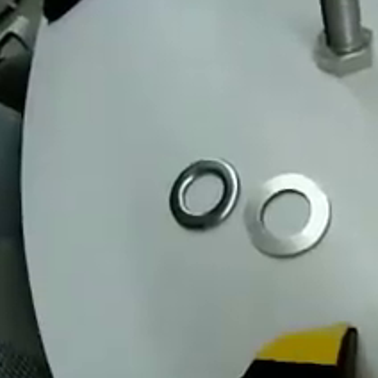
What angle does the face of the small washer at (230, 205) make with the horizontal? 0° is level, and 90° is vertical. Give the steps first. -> Normal (right, down, forward): [-0.44, -0.51, -0.74]
Up: [-0.45, -0.49, -0.74]
Result: 1°
